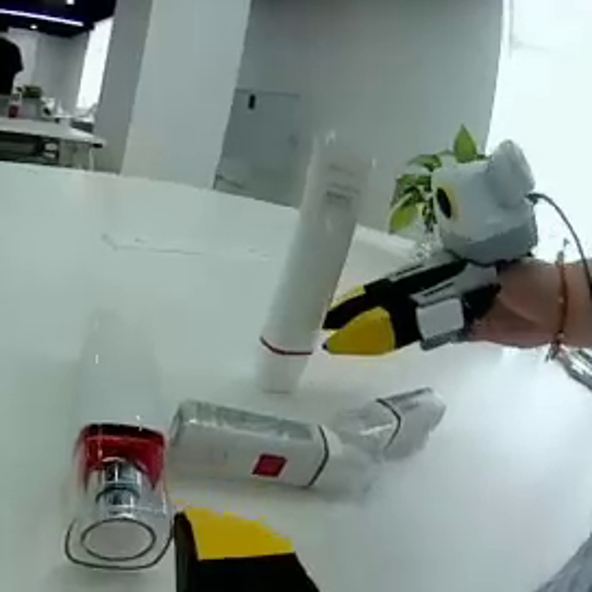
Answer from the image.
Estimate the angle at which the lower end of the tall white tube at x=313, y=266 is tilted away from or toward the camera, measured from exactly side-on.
away from the camera by 12°
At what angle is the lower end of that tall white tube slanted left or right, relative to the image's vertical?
left by 17°
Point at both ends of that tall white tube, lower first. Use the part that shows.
x=267, y=391 and x=347, y=138
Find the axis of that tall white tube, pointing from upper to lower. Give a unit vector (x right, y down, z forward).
(-0.32, 0.91, 0.26)
